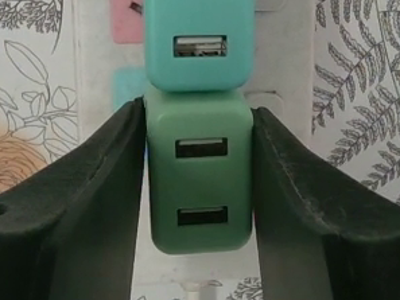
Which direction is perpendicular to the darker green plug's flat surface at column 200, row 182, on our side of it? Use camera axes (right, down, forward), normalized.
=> x=0.11, y=0.35, z=-0.93
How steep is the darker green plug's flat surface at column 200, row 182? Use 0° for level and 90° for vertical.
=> 0°
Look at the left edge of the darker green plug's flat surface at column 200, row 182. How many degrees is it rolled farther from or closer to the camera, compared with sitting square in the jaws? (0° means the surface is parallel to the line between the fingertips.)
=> 7° closer to the camera
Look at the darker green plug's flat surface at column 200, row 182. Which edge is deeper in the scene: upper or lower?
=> The lower edge
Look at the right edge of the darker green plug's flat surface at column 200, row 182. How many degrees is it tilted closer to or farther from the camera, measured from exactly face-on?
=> 7° farther from the camera
